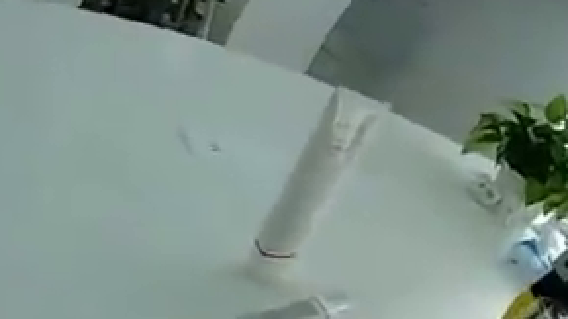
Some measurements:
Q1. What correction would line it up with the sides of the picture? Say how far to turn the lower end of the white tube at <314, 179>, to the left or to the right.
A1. turn it right by 29 degrees

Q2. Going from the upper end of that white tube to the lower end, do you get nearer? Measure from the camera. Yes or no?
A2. no

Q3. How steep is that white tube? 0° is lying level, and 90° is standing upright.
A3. 88 degrees

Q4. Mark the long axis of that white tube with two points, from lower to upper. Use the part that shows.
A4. <267, 267> and <364, 93>

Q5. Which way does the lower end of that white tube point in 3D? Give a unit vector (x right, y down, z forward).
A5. x=-0.42, y=0.83, z=0.37

